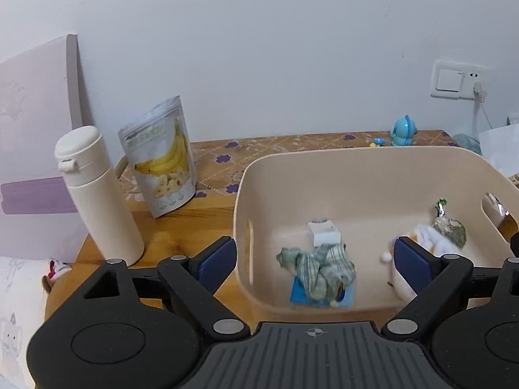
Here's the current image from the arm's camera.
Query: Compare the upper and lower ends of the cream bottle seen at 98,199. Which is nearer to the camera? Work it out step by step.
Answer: Ends: lower 130,265; upper 73,130
Axis, upper to lower (right, down, forward): x=0.06, y=0.79, z=0.61
Result: The upper end
